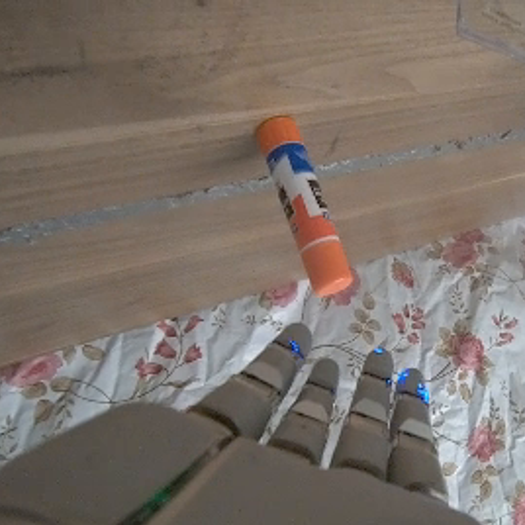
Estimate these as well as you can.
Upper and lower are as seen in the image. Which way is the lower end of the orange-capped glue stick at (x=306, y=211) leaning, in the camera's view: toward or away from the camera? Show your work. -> Ends: lower (x=335, y=293); upper (x=272, y=117)
Axis, upper to lower (right, down, forward): [0.32, 0.90, -0.29]
Result: Toward
